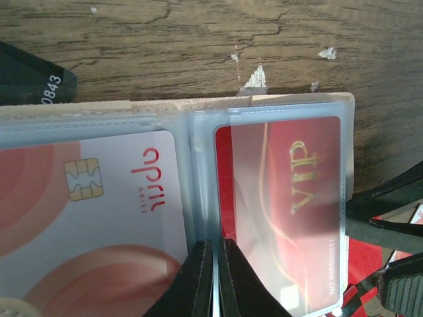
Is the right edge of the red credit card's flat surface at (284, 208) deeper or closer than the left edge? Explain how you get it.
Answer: Normal (right, down, forward): x=0.33, y=0.12, z=-0.94
Result: Deeper
